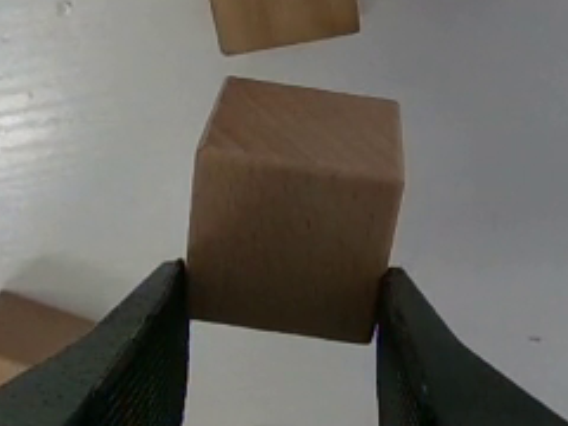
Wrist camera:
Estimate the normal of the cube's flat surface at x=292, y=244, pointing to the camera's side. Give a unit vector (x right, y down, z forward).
(-0.09, 0.46, -0.88)

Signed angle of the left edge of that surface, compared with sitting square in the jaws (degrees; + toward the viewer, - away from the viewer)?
-3

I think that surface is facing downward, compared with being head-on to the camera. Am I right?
yes

